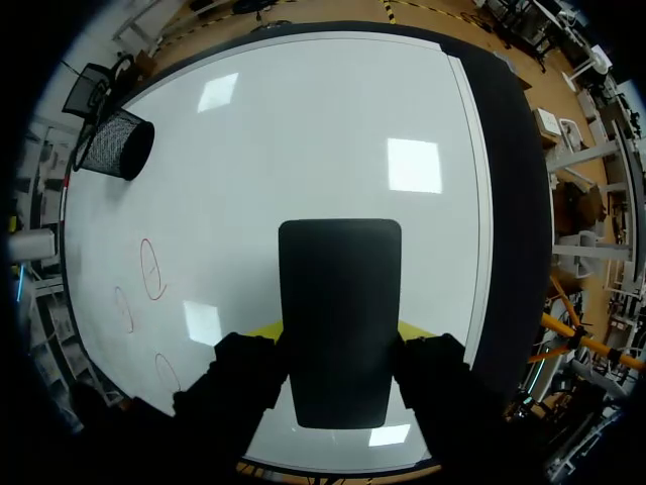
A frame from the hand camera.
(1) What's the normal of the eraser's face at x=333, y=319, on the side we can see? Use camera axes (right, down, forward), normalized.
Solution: x=-0.05, y=0.03, z=-1.00
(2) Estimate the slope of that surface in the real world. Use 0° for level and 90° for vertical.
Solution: 3°
